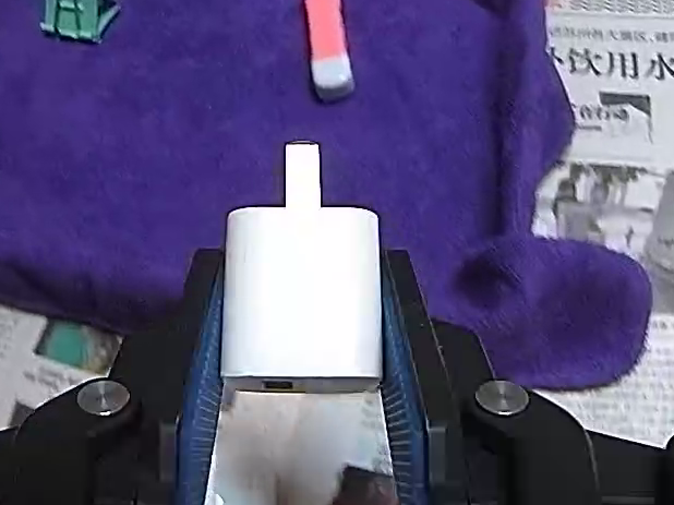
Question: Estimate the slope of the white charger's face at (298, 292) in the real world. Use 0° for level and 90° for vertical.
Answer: 11 degrees

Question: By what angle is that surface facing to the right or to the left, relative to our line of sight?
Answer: To the left by 4 degrees

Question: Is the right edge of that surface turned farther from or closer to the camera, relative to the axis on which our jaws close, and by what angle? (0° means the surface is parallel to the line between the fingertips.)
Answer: Closer to the camera by 4 degrees

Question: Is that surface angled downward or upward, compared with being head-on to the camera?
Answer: Upward

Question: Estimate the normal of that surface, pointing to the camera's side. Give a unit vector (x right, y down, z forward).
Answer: [-0.02, -0.34, -0.94]

